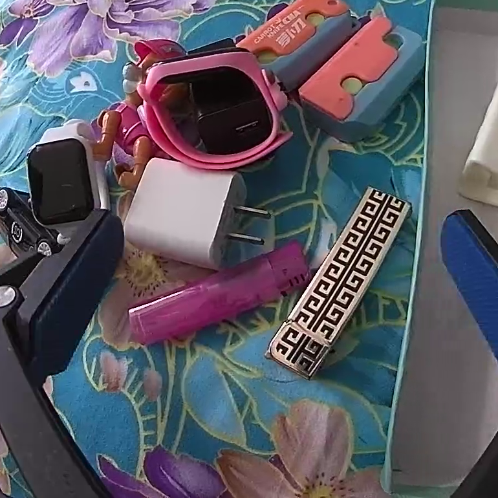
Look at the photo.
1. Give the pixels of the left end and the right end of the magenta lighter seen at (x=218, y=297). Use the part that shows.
(x=127, y=331) and (x=307, y=258)
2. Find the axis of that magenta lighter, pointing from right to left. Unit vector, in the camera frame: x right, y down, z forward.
(-0.90, 0.42, 0.15)
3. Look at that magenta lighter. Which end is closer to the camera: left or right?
Right
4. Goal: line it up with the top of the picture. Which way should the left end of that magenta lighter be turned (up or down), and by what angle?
Turn it 22 degrees up
